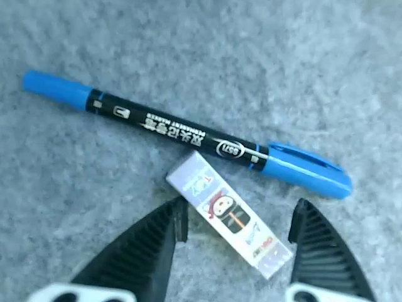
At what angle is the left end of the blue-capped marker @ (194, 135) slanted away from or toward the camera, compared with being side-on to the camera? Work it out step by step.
Ends: left (23, 77); right (353, 187)
Axis, right to left (right, down, forward): (-0.95, -0.31, -0.07)
Result: toward by 2°

